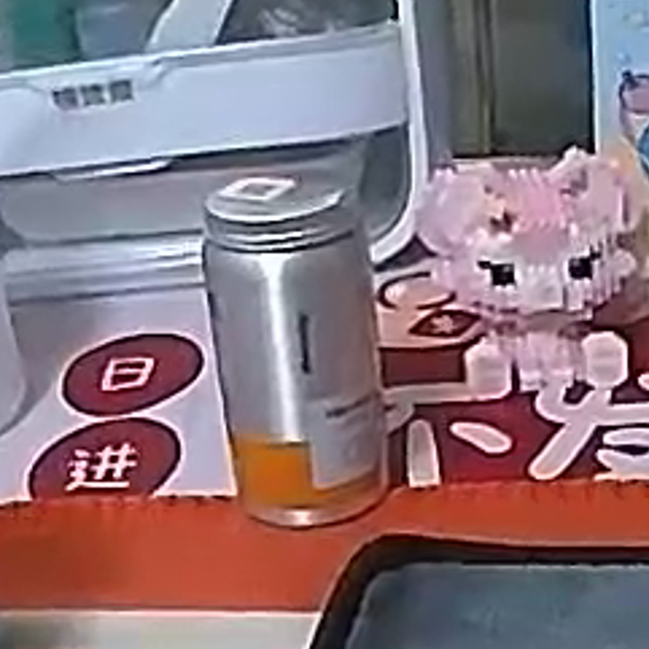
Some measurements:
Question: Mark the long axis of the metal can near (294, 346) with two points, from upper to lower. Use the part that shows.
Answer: (275, 167) and (313, 526)

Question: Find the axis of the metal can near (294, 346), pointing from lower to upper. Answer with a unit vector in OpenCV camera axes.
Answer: (-0.09, -0.92, -0.38)

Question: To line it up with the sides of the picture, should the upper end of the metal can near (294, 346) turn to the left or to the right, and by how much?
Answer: turn it 6 degrees to the right

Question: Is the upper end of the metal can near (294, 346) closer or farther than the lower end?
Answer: closer

